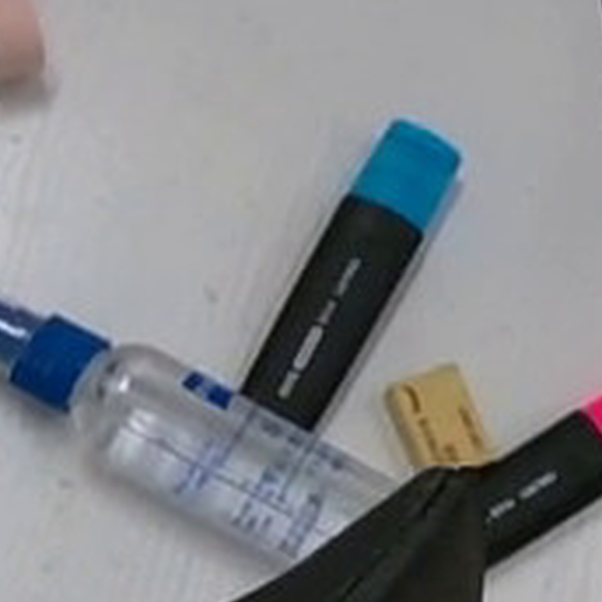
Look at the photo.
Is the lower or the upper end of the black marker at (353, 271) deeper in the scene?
the upper end
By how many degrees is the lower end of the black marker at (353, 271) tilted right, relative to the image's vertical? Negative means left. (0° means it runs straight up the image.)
-29
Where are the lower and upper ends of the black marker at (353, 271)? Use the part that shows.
(274, 413) and (431, 133)
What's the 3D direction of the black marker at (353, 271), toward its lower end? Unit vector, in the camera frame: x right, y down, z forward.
x=-0.46, y=0.83, z=-0.33
